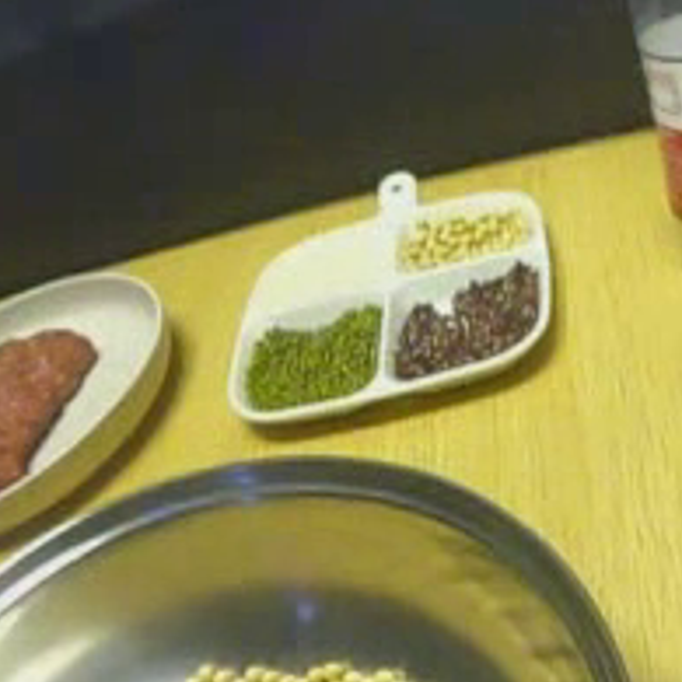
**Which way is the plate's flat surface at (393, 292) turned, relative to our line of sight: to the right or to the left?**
left

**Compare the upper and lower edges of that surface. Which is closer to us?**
lower

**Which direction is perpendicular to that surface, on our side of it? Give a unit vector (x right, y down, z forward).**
(-0.38, -0.75, -0.55)

